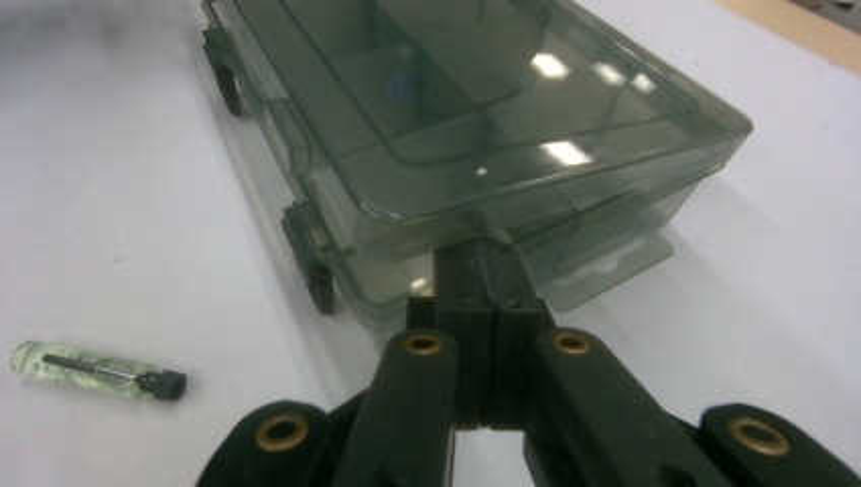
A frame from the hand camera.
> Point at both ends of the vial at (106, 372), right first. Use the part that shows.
(184, 388) and (12, 354)
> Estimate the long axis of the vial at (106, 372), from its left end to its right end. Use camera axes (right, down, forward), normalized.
x=0.98, y=0.12, z=-0.16
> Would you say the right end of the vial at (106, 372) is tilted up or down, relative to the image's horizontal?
Down
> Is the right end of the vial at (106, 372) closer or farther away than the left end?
Closer
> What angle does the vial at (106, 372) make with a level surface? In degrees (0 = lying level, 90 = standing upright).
4°
